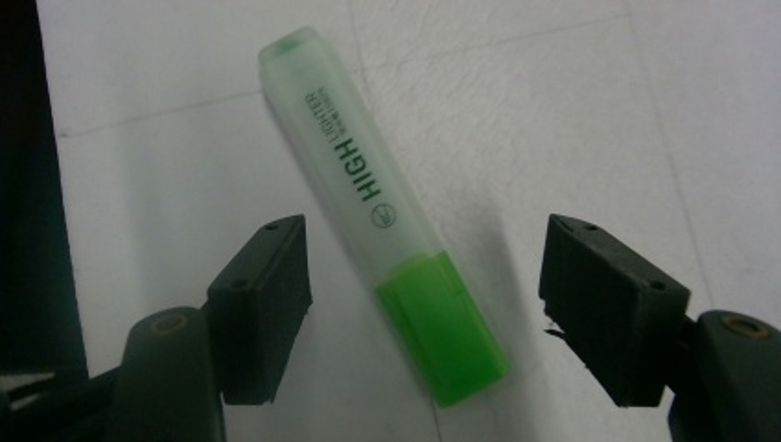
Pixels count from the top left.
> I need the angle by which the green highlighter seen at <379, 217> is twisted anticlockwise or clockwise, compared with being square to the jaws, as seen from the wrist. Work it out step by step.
Ends: upper <285, 38>; lower <473, 393>
Axis, lower to upper (right, down, forward): (-0.47, -0.88, 0.07)
Fingers: (-0.01, -0.31, 0.95)
Result: Anticlockwise by 30°
